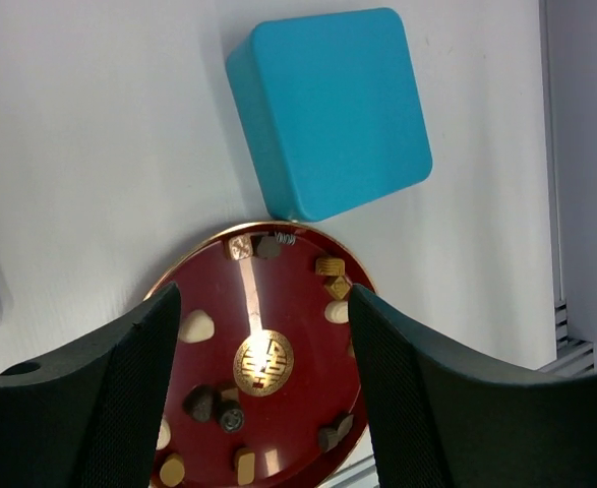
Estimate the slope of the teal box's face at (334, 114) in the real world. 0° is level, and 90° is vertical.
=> 1 degree
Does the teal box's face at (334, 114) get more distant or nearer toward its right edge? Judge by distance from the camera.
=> More distant
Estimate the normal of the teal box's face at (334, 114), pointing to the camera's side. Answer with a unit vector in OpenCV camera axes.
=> (0.50, 0.02, -0.87)
